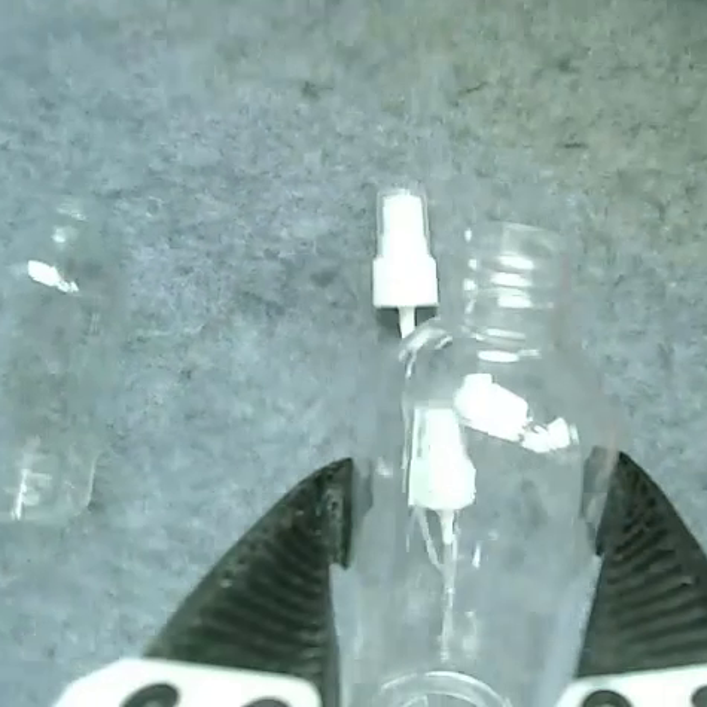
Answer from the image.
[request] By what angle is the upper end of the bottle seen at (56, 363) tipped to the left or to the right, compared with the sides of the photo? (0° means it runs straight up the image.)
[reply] 4° to the right
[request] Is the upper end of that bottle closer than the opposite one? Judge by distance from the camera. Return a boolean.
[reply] true
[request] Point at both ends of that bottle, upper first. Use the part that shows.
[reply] (69, 197) and (45, 533)
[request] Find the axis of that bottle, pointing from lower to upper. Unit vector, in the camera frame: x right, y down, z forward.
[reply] [0.12, -0.98, -0.13]
